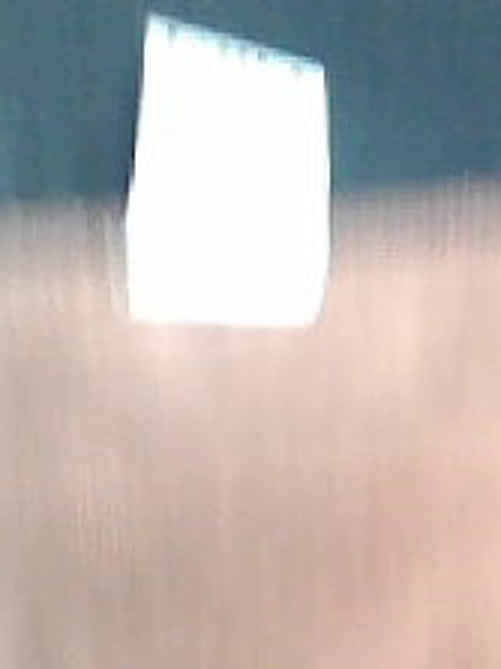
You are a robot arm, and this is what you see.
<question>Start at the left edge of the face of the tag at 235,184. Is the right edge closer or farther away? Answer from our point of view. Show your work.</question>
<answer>Normal (right, down, forward): (0.38, -0.44, -0.82)
Result: farther away</answer>
